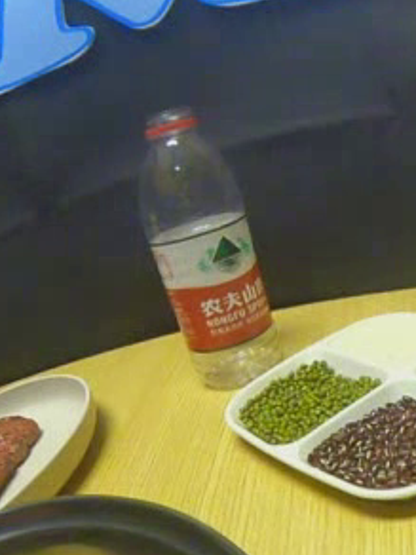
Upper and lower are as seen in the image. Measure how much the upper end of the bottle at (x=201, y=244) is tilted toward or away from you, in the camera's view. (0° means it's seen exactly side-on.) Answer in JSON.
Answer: {"direction": "toward", "degrees": 5}
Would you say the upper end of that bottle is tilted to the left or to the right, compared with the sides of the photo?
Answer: left
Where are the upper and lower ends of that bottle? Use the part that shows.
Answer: (x=167, y=110) and (x=245, y=383)
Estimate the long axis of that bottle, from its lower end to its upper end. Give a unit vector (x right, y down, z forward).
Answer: [-0.28, -0.95, -0.15]
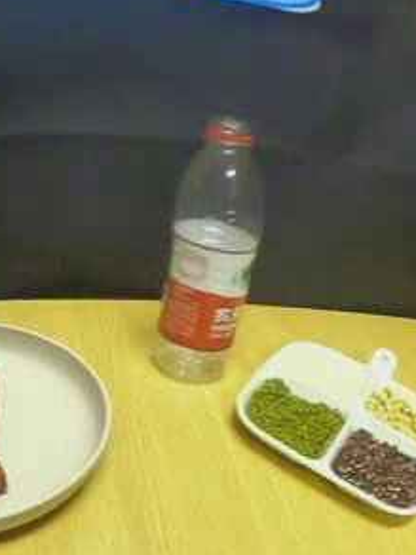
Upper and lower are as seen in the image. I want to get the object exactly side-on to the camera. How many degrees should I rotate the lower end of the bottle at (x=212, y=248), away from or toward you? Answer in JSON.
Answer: {"turn": "toward", "degrees": 13}
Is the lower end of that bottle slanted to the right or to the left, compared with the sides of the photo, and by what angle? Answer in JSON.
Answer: {"direction": "left", "degrees": 10}
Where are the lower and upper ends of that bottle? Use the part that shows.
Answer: (x=182, y=381) and (x=230, y=117)
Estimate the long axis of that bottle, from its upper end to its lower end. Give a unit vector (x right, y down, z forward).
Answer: [-0.21, 0.94, 0.26]
